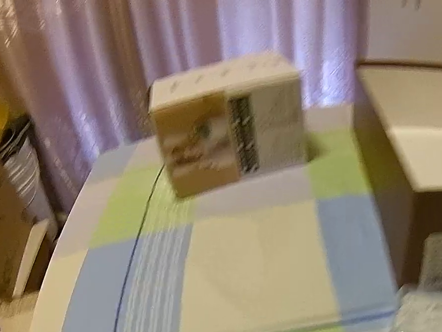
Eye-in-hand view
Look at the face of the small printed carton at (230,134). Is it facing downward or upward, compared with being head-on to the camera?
down
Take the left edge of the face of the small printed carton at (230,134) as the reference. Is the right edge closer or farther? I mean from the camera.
farther
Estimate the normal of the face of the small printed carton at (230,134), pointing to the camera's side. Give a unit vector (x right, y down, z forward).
[0.17, 0.45, -0.87]
